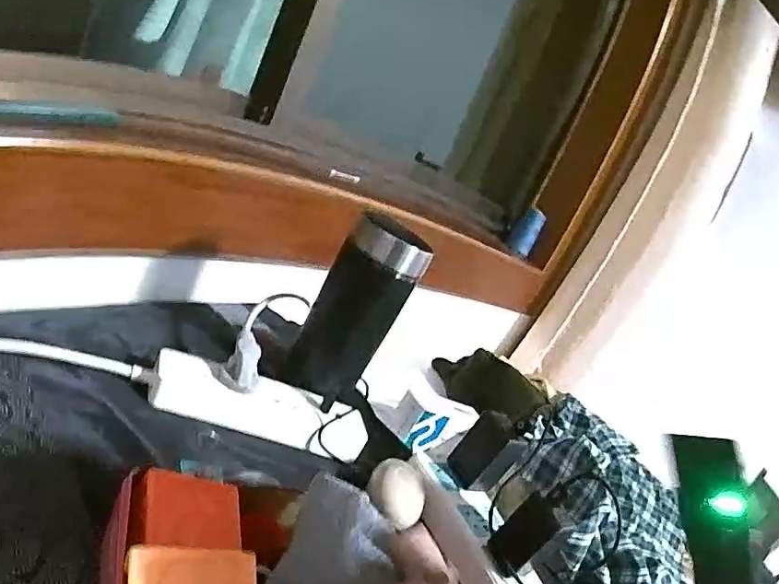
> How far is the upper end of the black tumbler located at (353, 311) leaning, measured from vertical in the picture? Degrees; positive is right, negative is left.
27
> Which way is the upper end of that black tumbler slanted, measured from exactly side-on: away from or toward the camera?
toward
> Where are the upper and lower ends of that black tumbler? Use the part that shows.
(398, 223) and (307, 399)
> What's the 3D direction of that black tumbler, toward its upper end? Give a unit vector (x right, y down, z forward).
[0.47, -0.84, -0.25]
